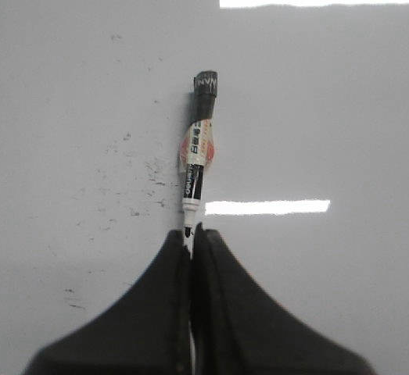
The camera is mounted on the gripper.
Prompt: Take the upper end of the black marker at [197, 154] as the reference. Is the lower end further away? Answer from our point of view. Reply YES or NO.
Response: NO

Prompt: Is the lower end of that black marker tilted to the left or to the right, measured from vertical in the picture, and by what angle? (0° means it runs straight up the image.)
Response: 7 degrees left.

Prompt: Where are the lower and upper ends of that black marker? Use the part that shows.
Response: [186, 237] and [208, 70]

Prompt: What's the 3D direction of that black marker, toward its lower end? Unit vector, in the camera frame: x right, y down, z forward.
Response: (-0.12, 0.99, -0.10)

